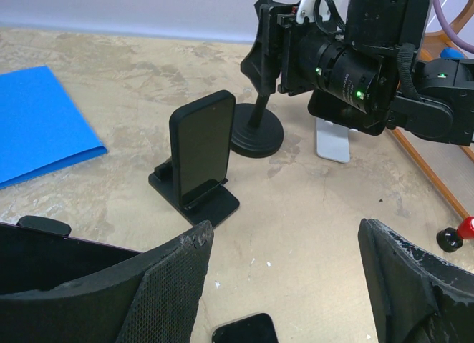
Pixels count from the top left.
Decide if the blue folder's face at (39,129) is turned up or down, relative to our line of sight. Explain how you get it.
Normal (right, down, forward): x=0.12, y=-0.50, z=-0.86
Result: Up

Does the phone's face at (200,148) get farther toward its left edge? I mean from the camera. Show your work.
Normal (right, down, forward): x=0.70, y=0.60, z=-0.40
Result: No

